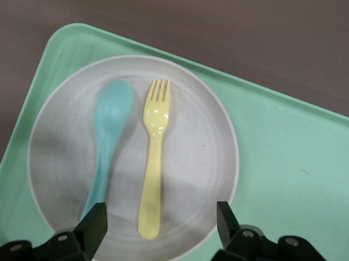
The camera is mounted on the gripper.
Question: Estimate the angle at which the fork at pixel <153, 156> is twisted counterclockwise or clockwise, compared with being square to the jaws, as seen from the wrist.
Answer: 5 deg CW

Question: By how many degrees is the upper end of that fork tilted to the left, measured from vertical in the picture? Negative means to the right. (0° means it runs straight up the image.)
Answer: -4

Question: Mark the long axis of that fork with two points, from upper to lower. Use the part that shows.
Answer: <159, 79> and <148, 239>

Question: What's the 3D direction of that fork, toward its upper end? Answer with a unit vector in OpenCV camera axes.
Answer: [0.06, -1.00, 0.03]

